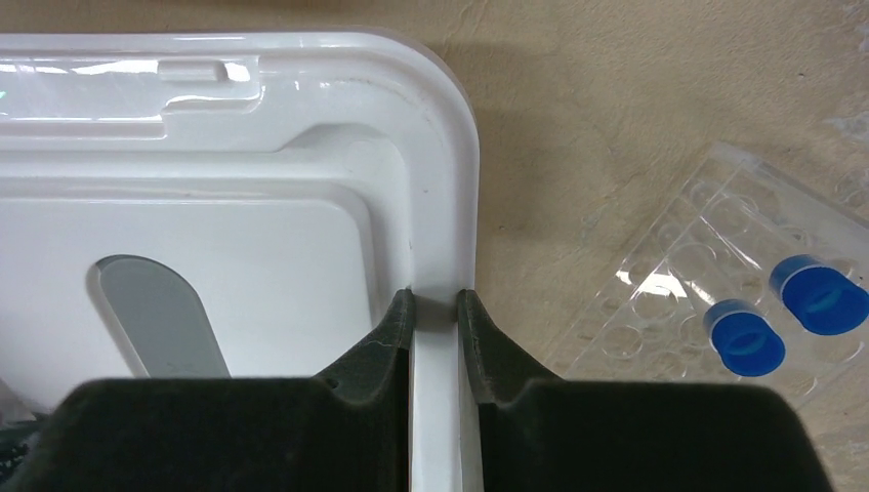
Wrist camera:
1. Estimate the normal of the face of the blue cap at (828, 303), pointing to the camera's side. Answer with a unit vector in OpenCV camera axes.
x=-0.47, y=-0.15, z=-0.87
